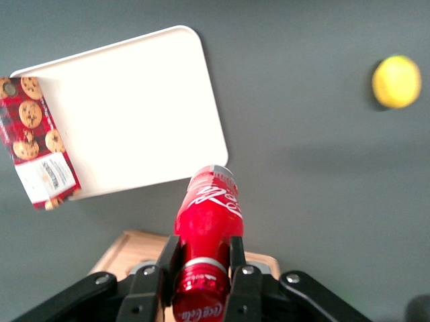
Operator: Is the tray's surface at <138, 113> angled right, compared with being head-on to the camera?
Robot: No
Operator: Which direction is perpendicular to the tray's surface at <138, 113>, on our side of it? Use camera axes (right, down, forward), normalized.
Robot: [-0.07, 0.30, -0.95]
